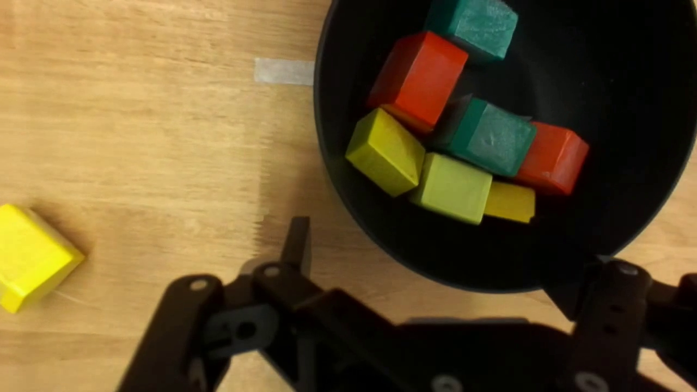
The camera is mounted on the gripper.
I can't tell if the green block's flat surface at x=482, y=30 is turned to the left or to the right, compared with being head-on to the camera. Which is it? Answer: To the right.
